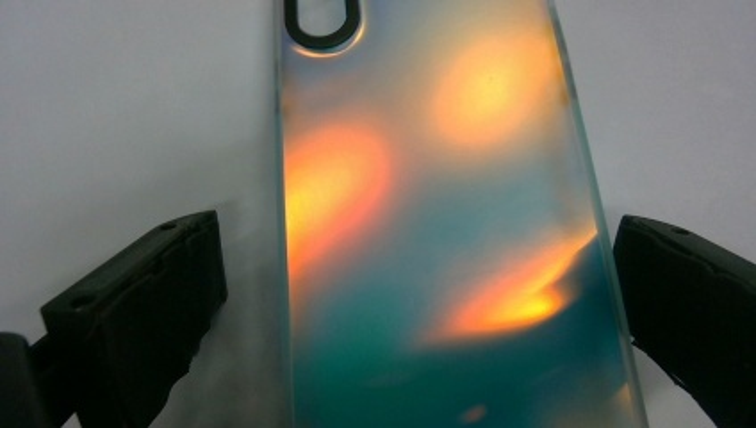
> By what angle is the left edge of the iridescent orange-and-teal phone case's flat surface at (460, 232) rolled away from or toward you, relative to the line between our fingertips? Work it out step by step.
Normal (right, down, forward): (-0.03, -0.21, -0.98)
Line between the fingertips: (1.00, 0.00, 0.00)
Result: 2° away from me
